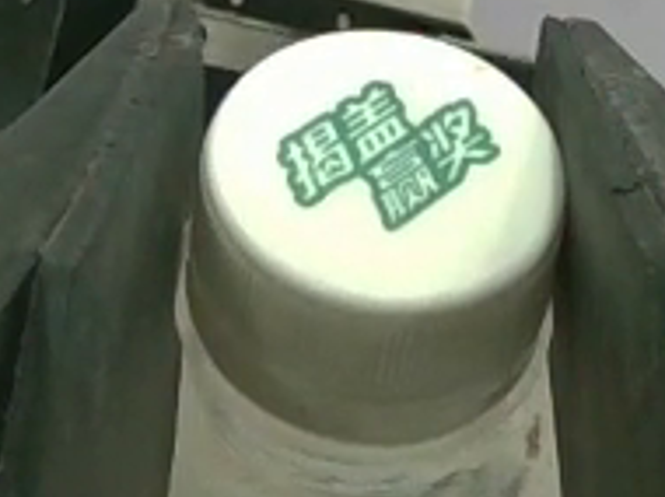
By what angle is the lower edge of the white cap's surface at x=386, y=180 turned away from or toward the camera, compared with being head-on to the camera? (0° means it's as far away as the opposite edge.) Toward by 33 degrees
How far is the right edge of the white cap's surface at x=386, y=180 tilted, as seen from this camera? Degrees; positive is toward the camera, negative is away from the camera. -4
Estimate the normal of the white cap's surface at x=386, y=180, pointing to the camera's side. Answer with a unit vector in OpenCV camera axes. x=0.03, y=-0.51, z=-0.86
